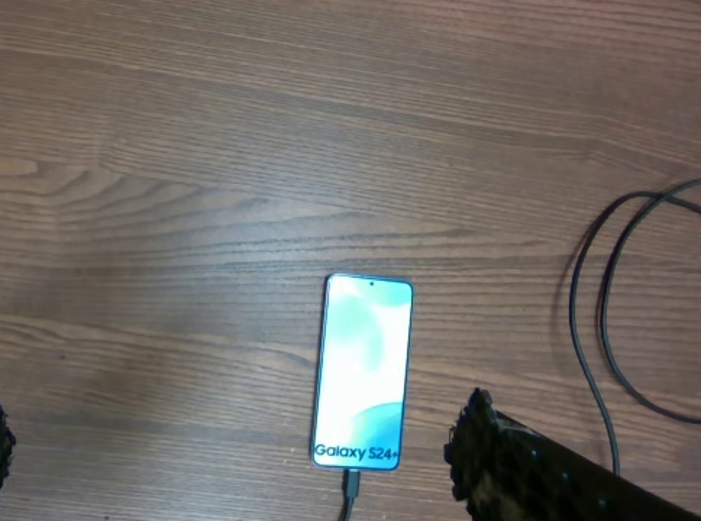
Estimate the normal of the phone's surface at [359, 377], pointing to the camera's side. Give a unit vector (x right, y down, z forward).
[0.32, -0.06, -0.95]

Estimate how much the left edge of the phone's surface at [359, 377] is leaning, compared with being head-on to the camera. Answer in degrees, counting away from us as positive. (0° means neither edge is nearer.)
-20

